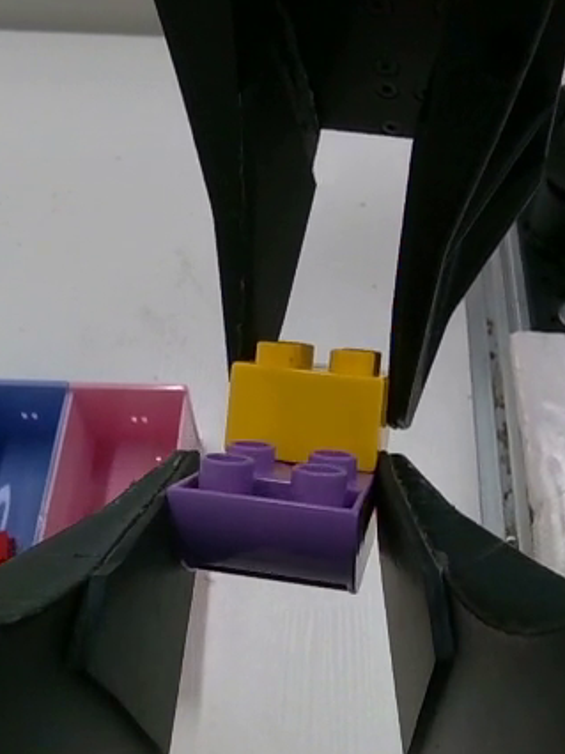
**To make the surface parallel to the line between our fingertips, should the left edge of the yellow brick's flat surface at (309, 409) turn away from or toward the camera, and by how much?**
Turn it toward the camera by 9°.

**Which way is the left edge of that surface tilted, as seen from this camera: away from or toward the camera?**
Away from the camera.

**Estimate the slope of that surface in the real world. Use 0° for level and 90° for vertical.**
33°.

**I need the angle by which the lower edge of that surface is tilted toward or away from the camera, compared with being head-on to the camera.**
Away from the camera by 4°.

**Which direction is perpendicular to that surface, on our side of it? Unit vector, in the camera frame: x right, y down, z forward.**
(-0.21, 0.02, -0.98)

